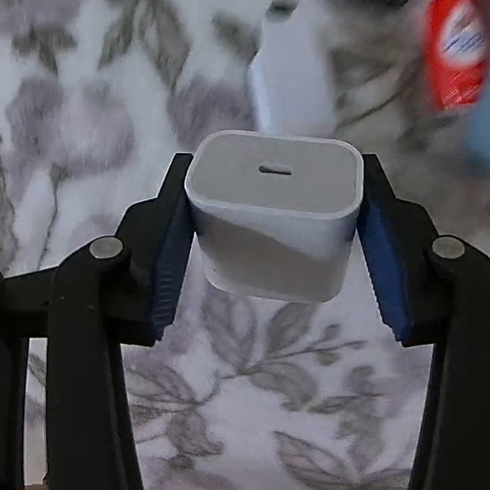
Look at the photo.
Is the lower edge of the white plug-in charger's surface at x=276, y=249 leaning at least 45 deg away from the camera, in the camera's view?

yes

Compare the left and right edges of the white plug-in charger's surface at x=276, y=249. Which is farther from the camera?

left

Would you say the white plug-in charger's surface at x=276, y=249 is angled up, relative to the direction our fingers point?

no

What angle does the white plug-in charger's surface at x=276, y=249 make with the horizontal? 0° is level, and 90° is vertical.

43 deg

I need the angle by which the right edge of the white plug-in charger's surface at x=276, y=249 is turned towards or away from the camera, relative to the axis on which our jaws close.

towards by 8 deg

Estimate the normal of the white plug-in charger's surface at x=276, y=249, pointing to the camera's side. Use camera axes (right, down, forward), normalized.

[-0.17, 0.81, -0.56]

